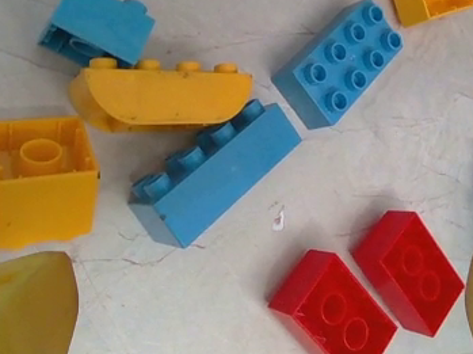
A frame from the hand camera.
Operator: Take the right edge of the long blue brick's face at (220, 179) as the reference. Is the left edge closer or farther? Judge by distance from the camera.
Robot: Closer.
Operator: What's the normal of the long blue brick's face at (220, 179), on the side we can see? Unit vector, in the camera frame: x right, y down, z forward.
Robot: [0.46, -0.02, -0.89]
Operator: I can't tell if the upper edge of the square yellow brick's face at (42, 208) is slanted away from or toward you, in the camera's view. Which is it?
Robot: Toward.
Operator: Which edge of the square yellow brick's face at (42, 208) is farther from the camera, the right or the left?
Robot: Right.
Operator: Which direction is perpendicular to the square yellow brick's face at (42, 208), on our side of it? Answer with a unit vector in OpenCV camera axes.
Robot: [0.42, 0.63, -0.66]
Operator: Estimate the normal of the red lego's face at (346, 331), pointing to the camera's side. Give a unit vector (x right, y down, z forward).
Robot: [0.41, -0.08, -0.91]
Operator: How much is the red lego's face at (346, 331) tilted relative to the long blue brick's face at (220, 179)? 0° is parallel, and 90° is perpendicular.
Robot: 5 degrees.
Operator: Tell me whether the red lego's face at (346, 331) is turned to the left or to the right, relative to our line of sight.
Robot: Right.
